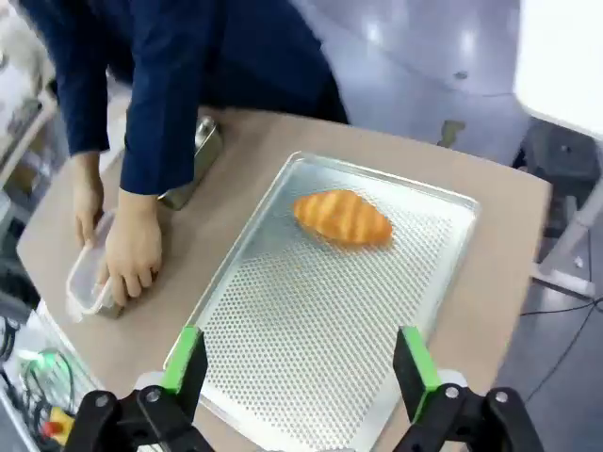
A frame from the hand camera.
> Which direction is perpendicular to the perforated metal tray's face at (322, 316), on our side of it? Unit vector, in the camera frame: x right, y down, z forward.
[-0.32, -0.47, -0.83]
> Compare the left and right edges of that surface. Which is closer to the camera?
the right edge
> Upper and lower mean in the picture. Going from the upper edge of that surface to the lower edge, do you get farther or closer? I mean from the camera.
closer
